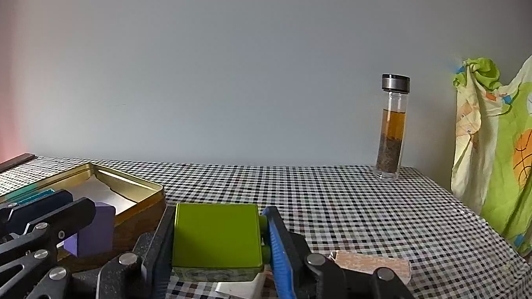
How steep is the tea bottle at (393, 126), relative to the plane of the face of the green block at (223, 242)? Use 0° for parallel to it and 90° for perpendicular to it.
55°
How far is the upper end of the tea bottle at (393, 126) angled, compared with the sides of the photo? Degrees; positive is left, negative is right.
-7
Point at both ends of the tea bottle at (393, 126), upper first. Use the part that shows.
(397, 74) and (385, 177)
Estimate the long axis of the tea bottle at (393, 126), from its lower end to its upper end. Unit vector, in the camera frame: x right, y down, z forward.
[0.04, -0.96, -0.27]
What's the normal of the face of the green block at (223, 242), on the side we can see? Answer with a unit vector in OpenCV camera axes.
[0.13, -0.63, -0.76]
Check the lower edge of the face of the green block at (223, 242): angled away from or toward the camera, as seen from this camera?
Toward the camera
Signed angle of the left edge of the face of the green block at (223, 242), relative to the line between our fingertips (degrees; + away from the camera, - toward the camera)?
1
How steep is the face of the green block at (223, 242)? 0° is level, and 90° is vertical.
34°
